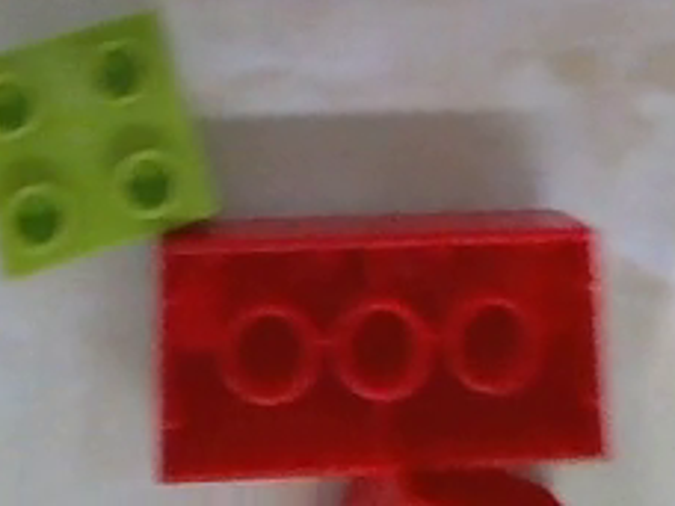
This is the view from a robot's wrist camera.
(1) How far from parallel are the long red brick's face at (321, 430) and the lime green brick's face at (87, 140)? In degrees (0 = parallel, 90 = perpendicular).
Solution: 1 degree
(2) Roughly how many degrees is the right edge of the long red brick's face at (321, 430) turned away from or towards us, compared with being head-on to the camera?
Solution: Away by 7 degrees
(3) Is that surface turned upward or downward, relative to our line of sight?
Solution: Down
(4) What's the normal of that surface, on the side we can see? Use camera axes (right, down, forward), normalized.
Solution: (0.13, 0.16, -0.98)
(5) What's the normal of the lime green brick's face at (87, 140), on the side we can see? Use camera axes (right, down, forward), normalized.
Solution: (0.12, 0.15, -0.98)
